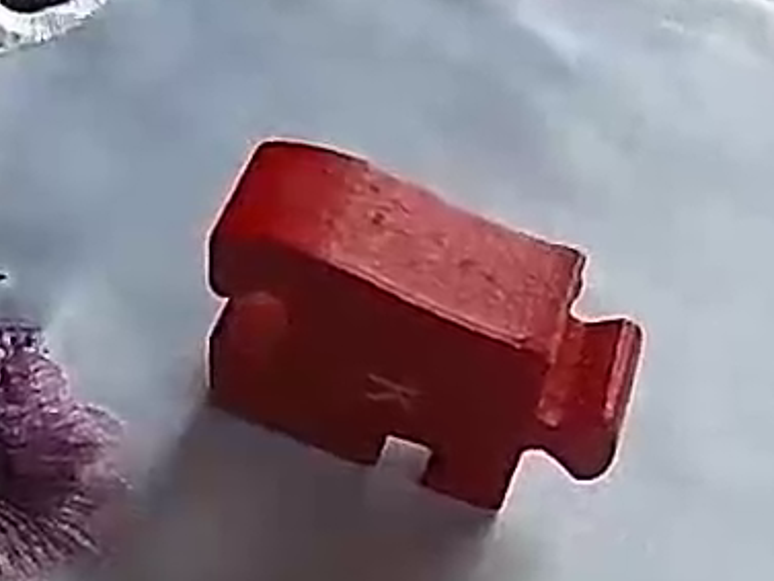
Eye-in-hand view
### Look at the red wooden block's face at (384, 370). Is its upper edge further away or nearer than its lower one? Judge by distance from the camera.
nearer

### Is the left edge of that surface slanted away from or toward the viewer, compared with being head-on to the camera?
away

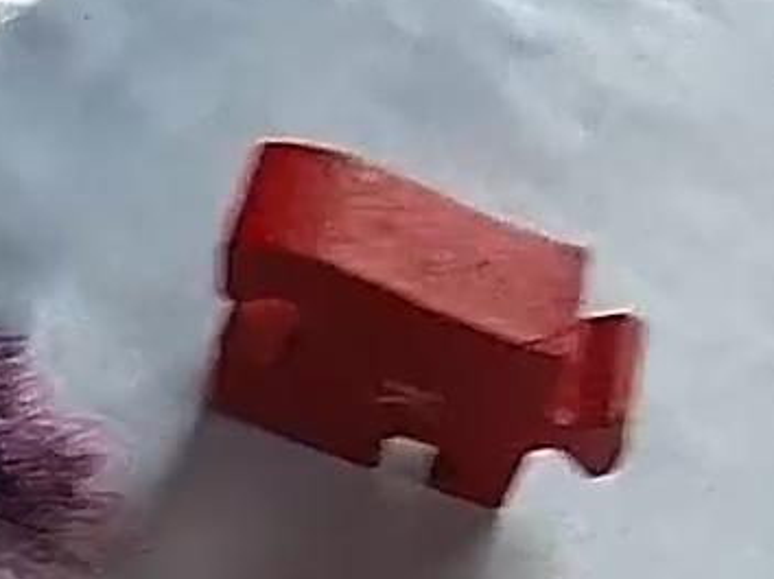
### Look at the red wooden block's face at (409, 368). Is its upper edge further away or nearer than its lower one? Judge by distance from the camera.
nearer

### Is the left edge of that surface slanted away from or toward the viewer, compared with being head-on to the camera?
away

